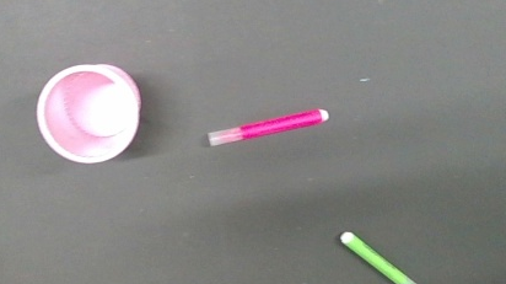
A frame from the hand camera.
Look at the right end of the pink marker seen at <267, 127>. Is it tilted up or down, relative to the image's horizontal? Up
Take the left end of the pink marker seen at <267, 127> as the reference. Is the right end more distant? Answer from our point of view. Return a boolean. True
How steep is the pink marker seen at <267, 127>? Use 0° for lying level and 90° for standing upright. 0°
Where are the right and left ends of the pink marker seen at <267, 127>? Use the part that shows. <328, 114> and <208, 140>
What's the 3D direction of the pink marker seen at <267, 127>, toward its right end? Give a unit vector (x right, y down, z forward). x=0.97, y=-0.21, z=0.13
